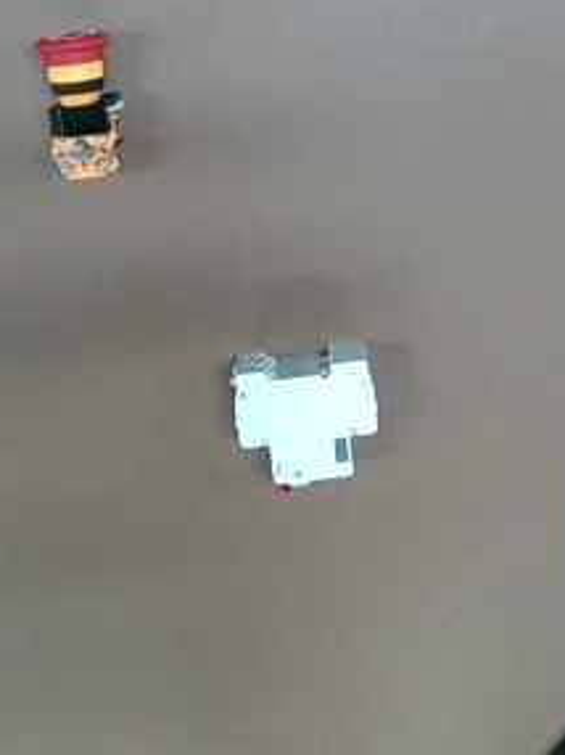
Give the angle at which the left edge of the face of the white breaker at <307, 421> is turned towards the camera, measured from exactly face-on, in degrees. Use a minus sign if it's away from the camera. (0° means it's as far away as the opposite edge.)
0
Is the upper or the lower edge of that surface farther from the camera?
Lower
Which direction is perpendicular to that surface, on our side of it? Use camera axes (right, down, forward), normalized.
[-0.02, 0.35, -0.94]
